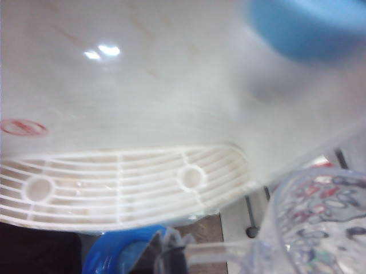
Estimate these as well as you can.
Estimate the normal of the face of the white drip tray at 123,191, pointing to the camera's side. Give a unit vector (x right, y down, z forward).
(0.11, -0.32, -0.94)
